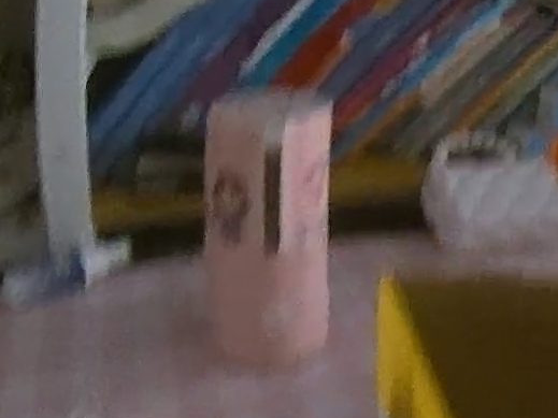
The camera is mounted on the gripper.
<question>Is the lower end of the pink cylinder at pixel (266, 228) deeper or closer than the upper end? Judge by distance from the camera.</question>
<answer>deeper</answer>
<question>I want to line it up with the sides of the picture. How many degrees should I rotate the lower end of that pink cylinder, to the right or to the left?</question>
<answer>turn it 2 deg to the left</answer>
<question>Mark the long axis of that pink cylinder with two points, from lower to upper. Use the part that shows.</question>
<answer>(276, 368) and (267, 89)</answer>
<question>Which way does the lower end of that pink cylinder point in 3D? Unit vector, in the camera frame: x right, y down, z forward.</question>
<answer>(0.04, 0.94, 0.35)</answer>
